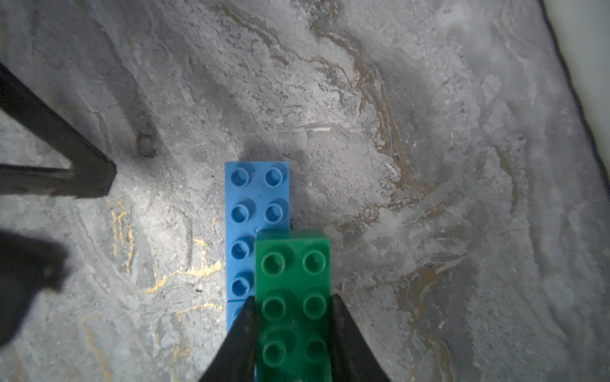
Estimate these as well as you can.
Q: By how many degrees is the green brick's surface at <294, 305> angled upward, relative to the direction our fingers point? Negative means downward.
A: 28
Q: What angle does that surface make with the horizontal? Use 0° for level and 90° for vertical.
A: 4°
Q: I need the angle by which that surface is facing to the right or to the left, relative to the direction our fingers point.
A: right by 8°
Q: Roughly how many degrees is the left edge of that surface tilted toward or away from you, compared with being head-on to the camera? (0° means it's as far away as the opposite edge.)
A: toward by 7°
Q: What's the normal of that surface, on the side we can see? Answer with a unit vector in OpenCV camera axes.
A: x=0.15, y=0.00, z=-0.99
